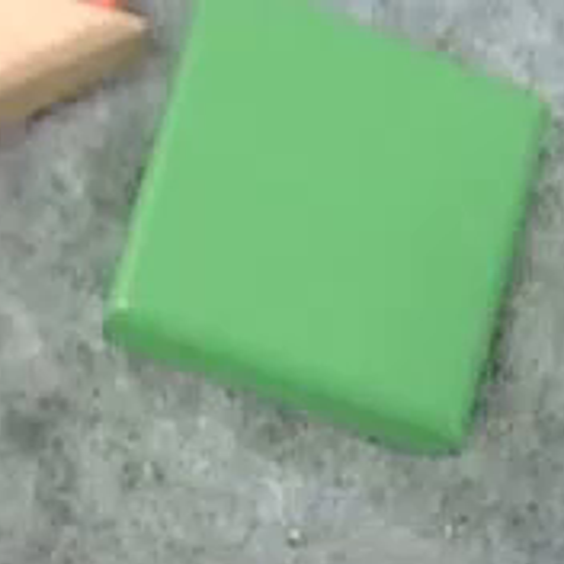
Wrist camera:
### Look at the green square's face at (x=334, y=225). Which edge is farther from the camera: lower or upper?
The upper edge

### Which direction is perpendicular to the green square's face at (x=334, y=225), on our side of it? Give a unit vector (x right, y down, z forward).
[0.16, -0.36, -0.92]

